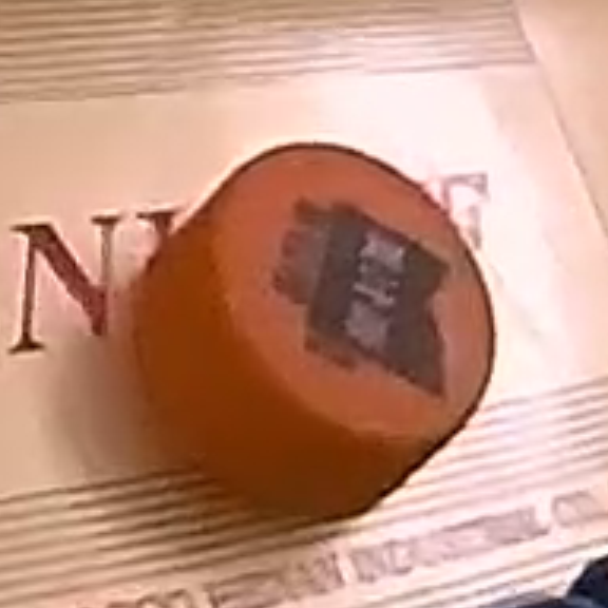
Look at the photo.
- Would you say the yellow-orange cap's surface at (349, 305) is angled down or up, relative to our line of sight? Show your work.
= Normal (right, down, forward): [0.50, -0.45, -0.74]
Result: up
